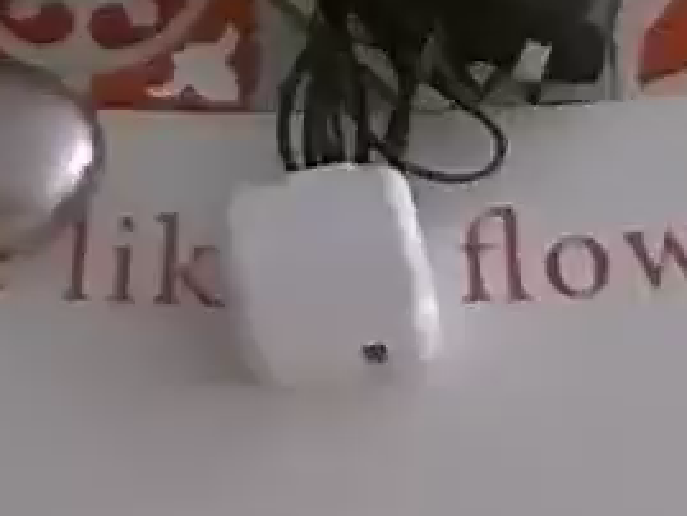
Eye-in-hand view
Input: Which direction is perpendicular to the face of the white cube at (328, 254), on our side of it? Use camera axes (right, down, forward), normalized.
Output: (-0.05, -0.39, -0.92)
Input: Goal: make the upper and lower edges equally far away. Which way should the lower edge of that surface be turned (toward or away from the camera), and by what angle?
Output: Turn it 23° away from the camera
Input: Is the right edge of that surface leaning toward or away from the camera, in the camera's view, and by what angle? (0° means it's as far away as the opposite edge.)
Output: 4° toward the camera
